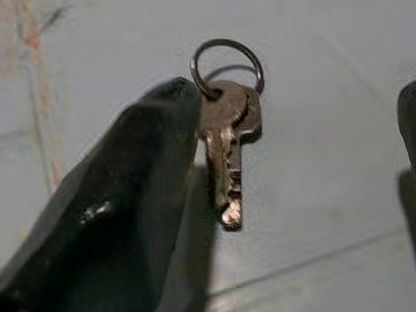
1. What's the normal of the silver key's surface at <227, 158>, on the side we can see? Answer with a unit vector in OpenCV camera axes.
x=0.06, y=-0.54, z=-0.84
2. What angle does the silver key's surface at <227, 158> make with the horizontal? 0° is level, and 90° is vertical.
8 deg
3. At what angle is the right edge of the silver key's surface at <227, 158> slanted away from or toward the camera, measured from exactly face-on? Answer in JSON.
{"direction": "away", "degrees": 7}
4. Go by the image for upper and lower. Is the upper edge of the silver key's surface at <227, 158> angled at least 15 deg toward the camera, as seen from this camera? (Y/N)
N
